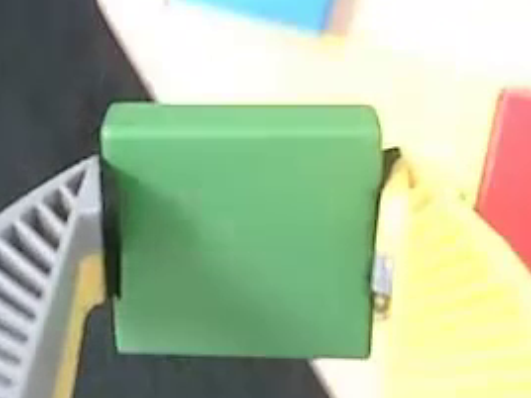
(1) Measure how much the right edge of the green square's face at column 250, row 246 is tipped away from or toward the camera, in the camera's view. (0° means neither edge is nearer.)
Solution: Toward the camera by 4°.
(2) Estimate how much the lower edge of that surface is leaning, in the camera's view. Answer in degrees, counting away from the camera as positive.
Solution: 32
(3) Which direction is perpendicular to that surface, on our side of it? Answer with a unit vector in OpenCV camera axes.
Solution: (-0.04, 0.49, -0.87)
